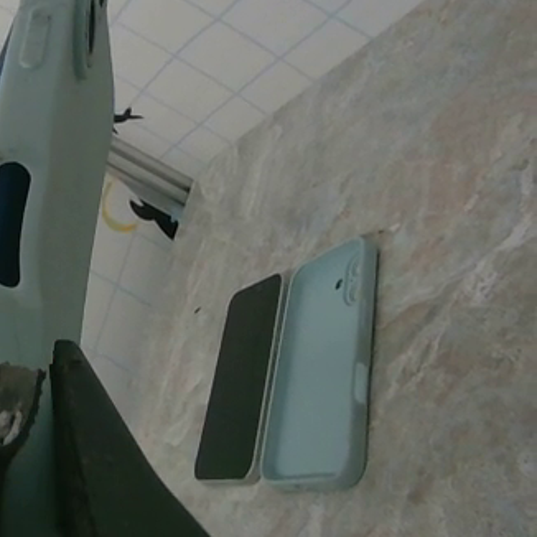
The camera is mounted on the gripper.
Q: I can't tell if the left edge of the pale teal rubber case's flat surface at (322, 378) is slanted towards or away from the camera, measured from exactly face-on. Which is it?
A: Away
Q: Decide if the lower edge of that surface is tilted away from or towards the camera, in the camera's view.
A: Towards
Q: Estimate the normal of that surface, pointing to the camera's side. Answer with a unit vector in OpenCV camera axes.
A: [-0.80, -0.42, -0.43]
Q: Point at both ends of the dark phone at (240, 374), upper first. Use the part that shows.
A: (260, 269) and (219, 487)
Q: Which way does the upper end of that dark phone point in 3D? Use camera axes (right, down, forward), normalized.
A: [0.17, -0.85, 0.49]
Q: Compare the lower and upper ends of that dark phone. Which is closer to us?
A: Lower
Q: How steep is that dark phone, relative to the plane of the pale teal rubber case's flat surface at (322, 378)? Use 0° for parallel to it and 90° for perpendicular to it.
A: 1 degree
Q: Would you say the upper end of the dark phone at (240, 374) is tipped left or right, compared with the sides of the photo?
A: Right
